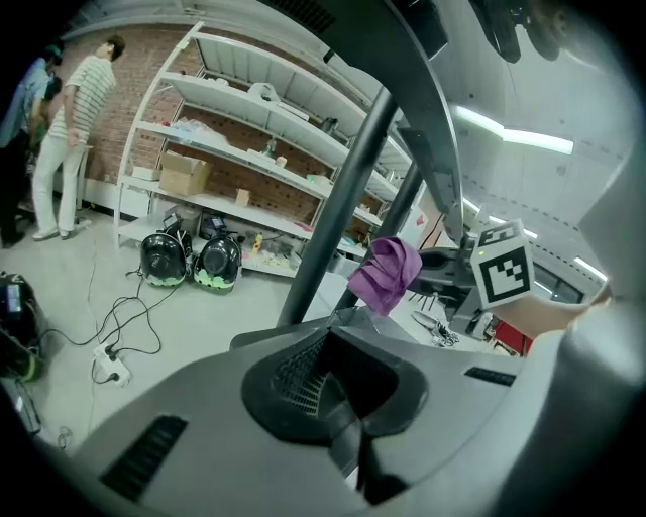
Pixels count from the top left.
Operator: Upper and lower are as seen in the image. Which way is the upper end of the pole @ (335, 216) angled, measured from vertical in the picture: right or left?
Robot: Right.
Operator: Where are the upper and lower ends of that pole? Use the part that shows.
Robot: (392, 91) and (285, 330)
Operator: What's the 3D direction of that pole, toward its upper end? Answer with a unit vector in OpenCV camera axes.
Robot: (0.39, -0.88, -0.28)
